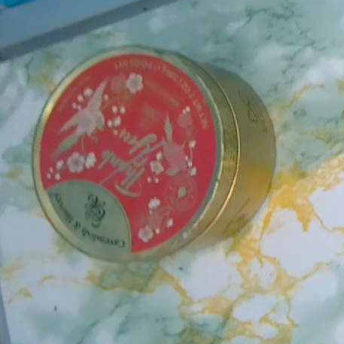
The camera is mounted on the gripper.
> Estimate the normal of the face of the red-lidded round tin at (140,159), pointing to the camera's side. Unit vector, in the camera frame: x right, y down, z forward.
(-0.66, -0.02, -0.75)
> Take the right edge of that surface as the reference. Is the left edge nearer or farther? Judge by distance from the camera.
Farther
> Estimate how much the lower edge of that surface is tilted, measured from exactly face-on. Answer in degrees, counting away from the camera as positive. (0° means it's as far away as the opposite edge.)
-3
